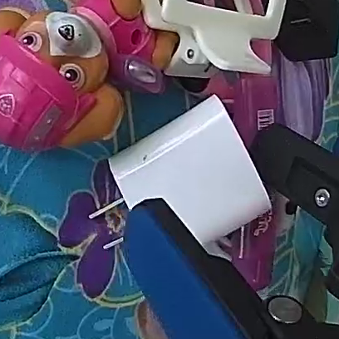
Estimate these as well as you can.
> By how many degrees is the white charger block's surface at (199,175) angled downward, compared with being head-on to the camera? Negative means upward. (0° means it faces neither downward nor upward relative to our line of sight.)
5
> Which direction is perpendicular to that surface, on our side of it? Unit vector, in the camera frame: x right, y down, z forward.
x=-0.04, y=0.07, z=-1.00
